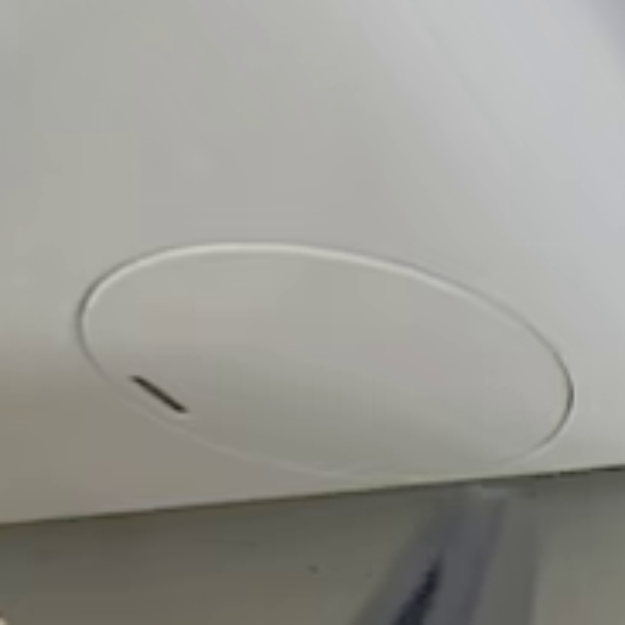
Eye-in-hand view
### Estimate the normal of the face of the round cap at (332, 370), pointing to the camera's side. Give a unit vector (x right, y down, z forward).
[-0.19, 0.86, -0.48]

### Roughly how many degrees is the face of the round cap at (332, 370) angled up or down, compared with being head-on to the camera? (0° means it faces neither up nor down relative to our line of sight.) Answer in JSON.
{"direction": "down", "degrees": 63}

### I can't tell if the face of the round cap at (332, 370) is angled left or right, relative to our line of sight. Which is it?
Left

